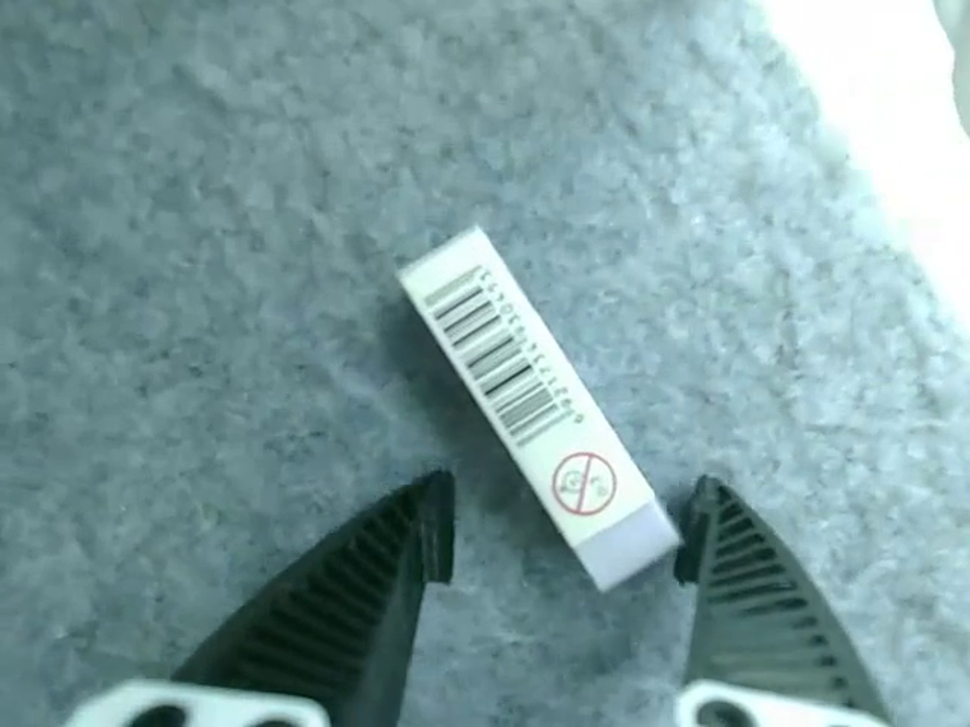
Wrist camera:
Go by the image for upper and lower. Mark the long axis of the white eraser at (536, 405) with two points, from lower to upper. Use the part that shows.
(640, 571) and (438, 246)

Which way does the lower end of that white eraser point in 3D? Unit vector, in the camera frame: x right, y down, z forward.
[0.53, 0.85, -0.01]

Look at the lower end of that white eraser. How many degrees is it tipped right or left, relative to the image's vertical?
right by 32 degrees

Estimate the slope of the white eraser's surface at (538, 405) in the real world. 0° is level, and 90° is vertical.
1 degree

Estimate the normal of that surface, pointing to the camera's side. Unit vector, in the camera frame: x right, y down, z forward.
[0.01, -0.02, -1.00]

